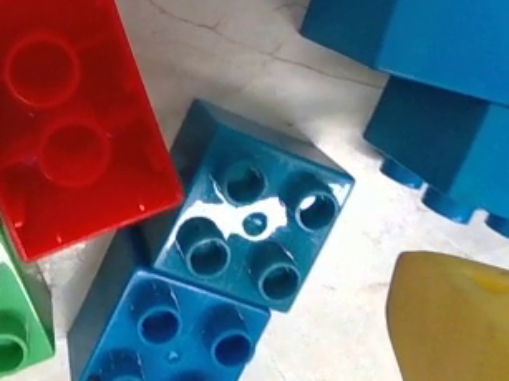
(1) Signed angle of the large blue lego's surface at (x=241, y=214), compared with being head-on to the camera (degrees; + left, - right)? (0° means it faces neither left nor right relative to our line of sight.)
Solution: -17
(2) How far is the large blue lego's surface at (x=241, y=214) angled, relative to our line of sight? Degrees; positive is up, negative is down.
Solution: -25
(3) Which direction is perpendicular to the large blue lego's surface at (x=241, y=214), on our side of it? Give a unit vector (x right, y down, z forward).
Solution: x=0.29, y=0.38, z=-0.88
